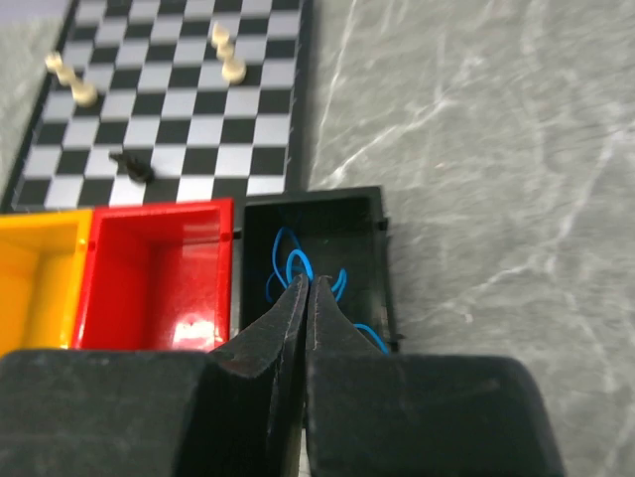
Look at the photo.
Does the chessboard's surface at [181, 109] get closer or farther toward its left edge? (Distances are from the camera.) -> farther
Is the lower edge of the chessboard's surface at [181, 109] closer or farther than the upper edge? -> closer
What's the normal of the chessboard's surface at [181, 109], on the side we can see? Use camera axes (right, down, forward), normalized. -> (-0.11, -0.32, -0.94)
